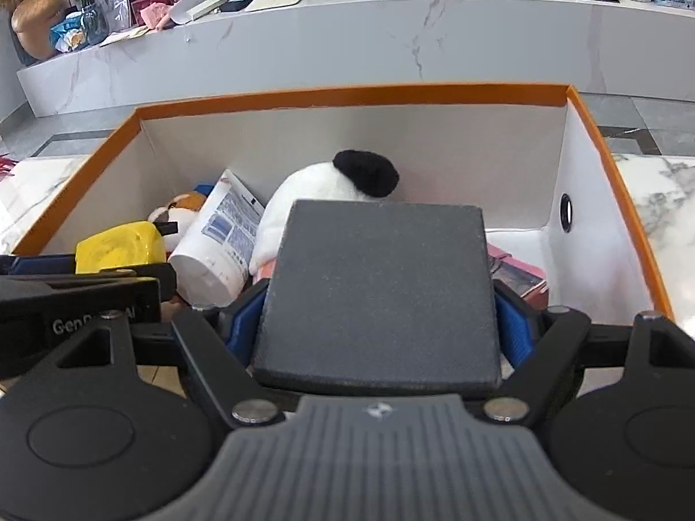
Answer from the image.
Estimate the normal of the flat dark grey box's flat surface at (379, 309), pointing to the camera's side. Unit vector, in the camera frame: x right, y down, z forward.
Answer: (-0.10, -0.58, -0.81)
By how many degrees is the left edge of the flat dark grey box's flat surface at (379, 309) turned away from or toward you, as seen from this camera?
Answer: away by 3 degrees
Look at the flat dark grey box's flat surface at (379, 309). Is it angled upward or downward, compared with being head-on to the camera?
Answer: up
